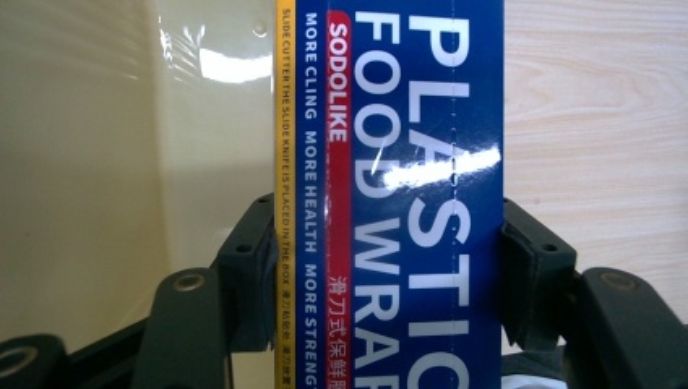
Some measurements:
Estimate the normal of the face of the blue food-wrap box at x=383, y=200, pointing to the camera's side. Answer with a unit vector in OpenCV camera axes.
(0.10, 0.00, -1.00)

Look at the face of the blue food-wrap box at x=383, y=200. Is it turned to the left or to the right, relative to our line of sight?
Right

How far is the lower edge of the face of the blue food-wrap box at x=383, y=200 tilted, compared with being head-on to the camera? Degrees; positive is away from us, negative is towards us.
1

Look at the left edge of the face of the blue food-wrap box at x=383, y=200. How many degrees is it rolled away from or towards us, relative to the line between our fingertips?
6 degrees towards

